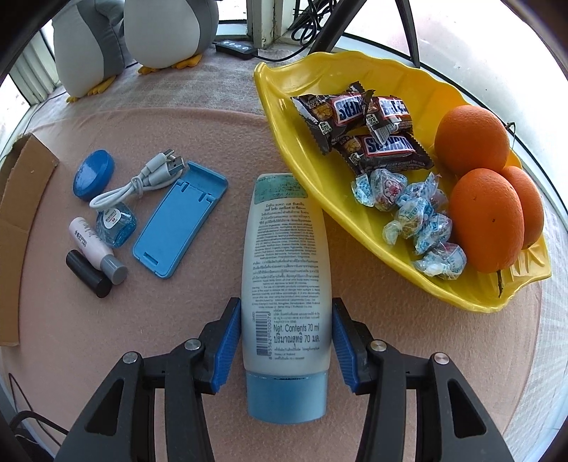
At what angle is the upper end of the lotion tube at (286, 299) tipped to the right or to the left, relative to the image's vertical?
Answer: 3 degrees to the left
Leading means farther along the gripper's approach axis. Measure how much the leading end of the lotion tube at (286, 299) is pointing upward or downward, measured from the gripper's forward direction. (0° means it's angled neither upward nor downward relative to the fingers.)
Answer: 57 degrees upward
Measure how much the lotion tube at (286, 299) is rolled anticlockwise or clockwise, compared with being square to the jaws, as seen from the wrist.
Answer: 4 degrees anticlockwise
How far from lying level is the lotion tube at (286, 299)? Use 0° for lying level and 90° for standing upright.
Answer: 4 degrees
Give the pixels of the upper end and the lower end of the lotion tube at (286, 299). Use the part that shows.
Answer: (279, 173) and (294, 424)
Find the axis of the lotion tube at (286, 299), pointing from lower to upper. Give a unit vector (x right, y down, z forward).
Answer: [-0.06, -0.92, 0.38]
